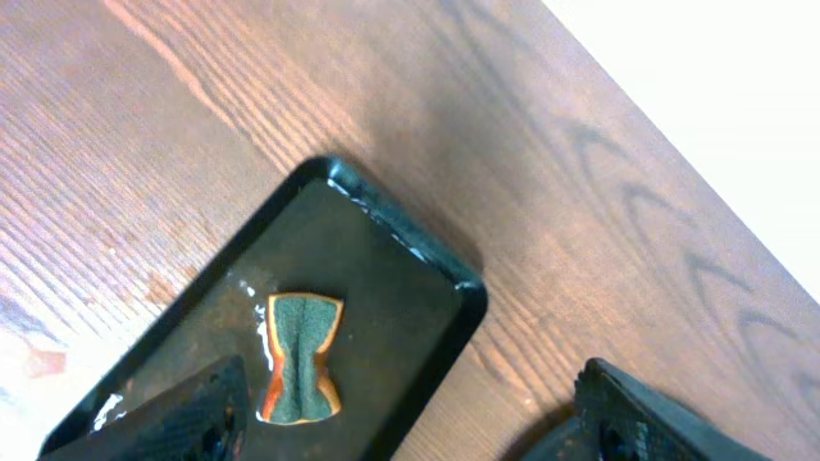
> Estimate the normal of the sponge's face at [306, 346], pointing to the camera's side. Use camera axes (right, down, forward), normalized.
[0.27, -0.15, -0.95]
